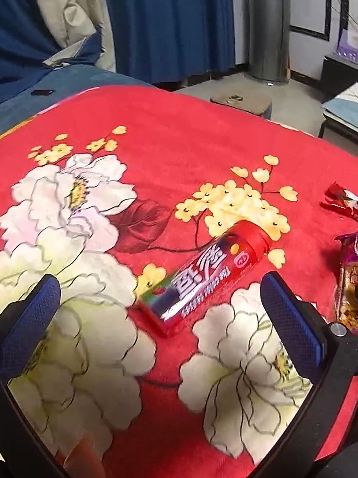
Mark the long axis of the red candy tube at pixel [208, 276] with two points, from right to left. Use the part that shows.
[261, 229] and [151, 320]
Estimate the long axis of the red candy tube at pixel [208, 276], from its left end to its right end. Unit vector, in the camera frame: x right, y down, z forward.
x=0.76, y=-0.54, z=0.36
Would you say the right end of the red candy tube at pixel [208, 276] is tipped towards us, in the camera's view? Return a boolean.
False
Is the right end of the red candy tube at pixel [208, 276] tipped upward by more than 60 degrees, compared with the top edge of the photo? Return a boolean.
False
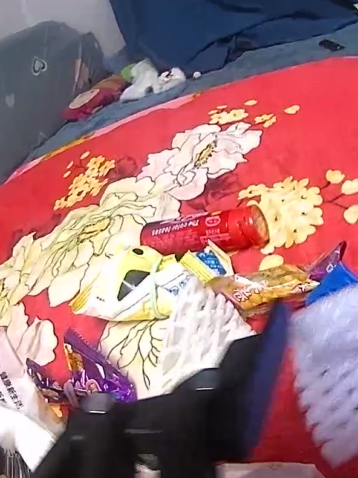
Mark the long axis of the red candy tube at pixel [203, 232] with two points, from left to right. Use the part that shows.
[140, 240] and [267, 224]
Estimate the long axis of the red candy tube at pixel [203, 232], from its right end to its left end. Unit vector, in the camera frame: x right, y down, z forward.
x=-0.90, y=0.11, z=0.41
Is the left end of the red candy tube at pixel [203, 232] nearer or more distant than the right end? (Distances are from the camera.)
More distant
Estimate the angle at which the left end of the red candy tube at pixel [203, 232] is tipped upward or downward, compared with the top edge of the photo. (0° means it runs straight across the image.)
Downward by 7 degrees
